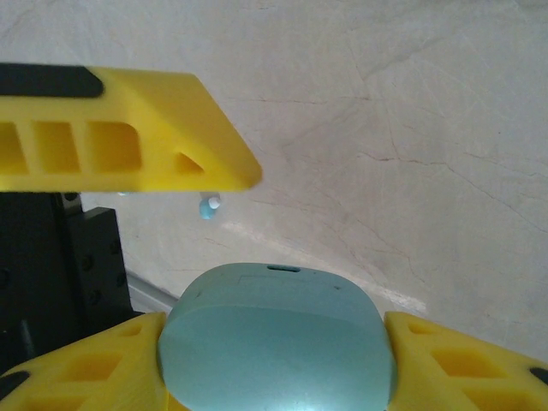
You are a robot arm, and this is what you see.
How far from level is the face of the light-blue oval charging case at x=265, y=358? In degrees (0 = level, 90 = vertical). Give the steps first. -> Normal (right, down, forward): (-0.06, 0.27, -0.96)
Up: (-0.38, 0.20, -0.90)
Result: 19°
